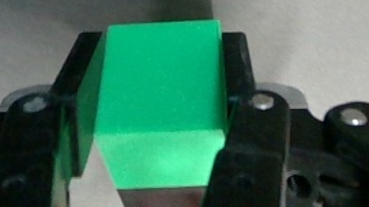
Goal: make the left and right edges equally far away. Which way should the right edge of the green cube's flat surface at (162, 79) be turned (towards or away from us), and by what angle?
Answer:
Turn it away from us by 5°
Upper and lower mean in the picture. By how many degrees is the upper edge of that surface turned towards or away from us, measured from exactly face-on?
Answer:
Away by 33°
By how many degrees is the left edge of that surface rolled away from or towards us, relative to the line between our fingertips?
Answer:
Away by 1°
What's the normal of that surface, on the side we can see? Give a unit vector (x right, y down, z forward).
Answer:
(-0.05, -0.51, -0.86)
